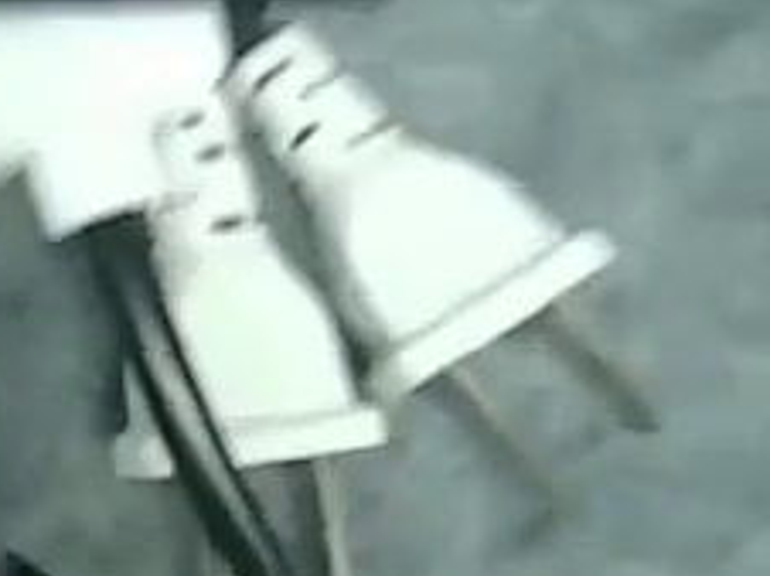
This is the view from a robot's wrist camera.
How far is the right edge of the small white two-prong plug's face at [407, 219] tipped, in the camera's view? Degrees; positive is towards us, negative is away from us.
-15

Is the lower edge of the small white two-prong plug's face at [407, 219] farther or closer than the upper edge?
Closer

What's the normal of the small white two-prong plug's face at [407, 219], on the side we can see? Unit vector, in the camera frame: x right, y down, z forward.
x=0.23, y=-0.38, z=-0.90

